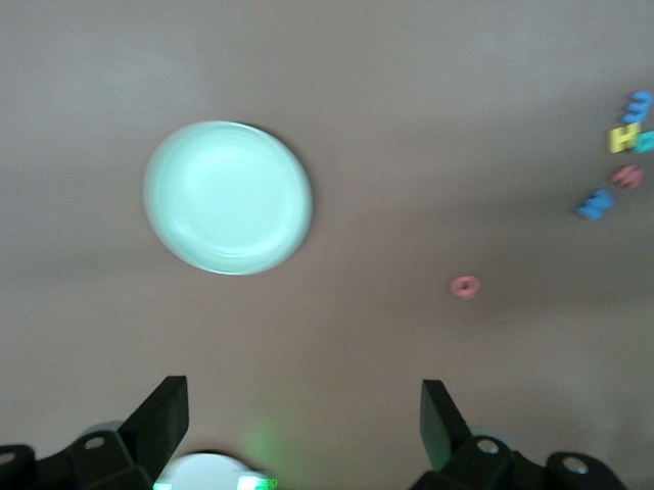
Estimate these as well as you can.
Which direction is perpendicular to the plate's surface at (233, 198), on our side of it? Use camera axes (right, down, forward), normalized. [0.03, 0.32, -0.95]
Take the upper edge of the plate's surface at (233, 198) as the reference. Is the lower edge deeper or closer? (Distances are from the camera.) deeper
